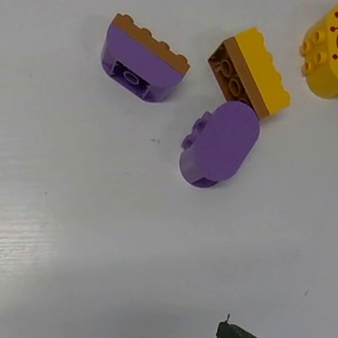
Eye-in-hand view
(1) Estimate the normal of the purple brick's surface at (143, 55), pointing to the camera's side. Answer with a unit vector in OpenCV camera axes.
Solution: (0.28, -0.17, -0.95)
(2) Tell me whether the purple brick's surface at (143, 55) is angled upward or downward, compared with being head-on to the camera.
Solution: Upward.
